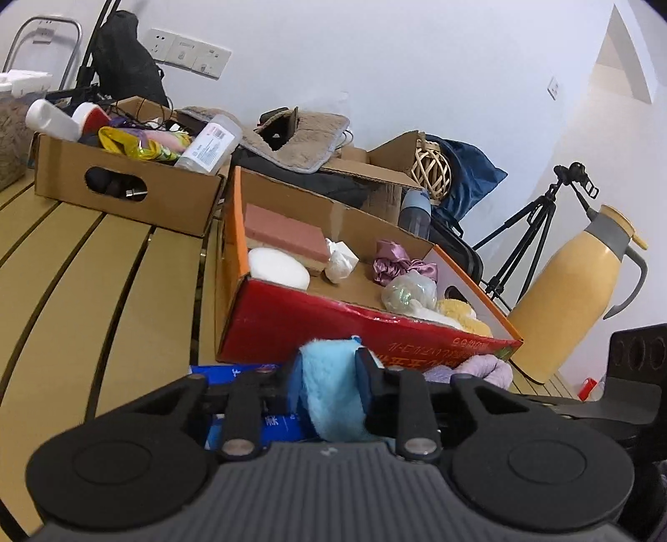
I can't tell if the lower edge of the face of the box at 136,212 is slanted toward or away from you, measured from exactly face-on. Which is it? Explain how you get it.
Normal (right, down, forward): [0.26, 0.60, -0.76]
Result: away

